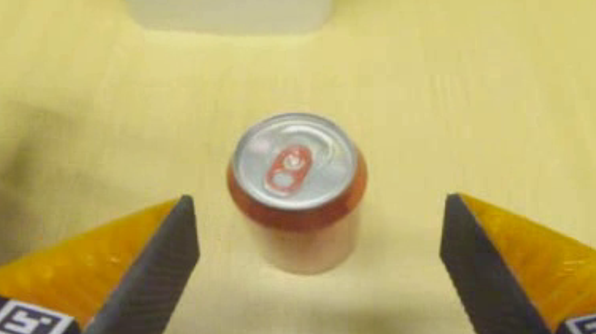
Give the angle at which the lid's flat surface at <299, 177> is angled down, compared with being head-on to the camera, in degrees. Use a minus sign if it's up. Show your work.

Normal (right, down, forward): x=-0.06, y=-0.36, z=-0.93
Result: -20

